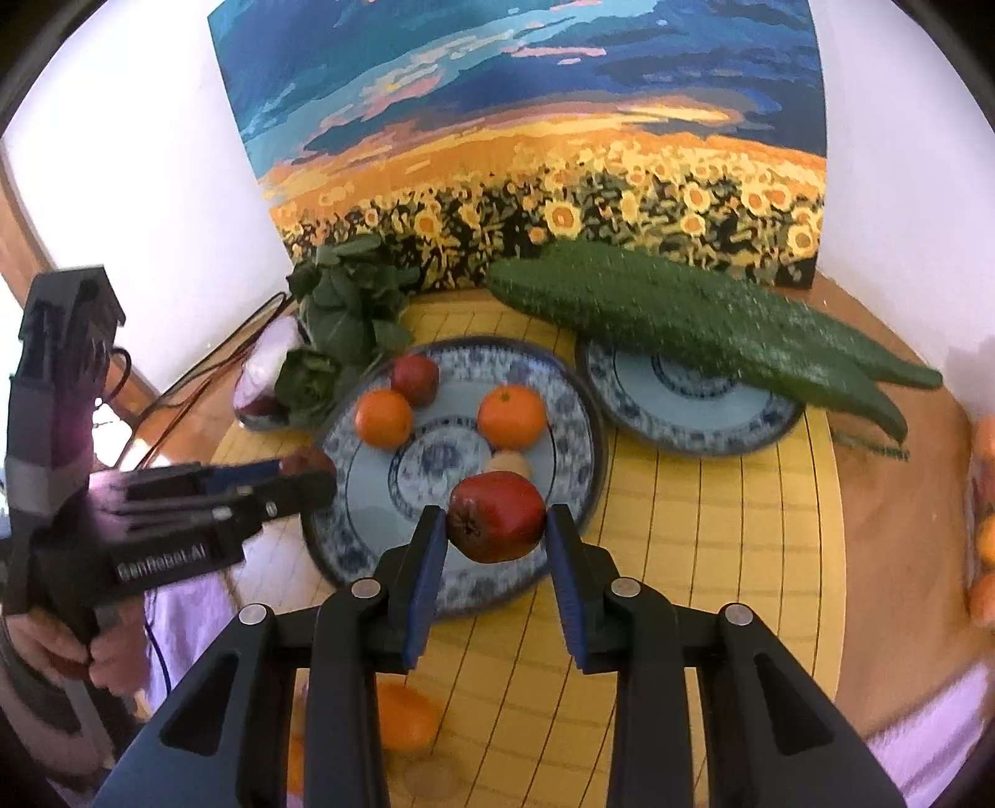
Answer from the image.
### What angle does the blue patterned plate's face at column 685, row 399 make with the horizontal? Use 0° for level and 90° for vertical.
1°

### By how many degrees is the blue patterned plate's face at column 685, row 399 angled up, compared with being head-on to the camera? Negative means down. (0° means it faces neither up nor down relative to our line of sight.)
40

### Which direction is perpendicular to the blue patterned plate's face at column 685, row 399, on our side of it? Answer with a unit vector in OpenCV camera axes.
(-0.23, -0.62, -0.75)

